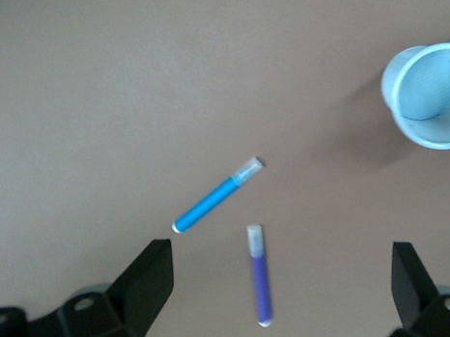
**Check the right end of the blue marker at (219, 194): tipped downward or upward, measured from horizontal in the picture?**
Up

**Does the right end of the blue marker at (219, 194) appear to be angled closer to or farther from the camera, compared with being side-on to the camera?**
Closer

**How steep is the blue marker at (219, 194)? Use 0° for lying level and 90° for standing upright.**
3°

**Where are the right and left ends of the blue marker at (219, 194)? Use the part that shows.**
(261, 161) and (174, 230)

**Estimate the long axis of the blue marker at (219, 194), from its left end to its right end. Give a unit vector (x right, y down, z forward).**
[0.73, -0.59, -0.35]

